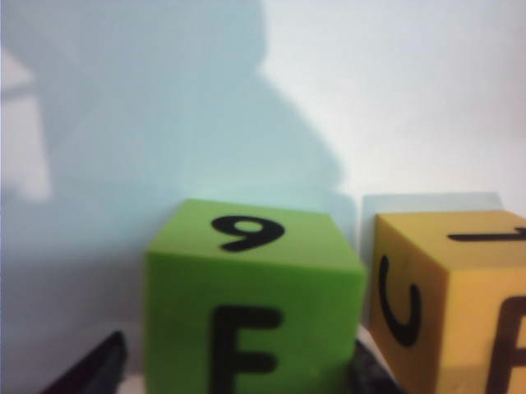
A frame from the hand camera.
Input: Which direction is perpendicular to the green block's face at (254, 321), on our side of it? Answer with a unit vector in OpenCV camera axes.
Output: [0.00, 0.21, -0.98]
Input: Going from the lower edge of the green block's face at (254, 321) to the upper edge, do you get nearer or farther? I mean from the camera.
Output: nearer
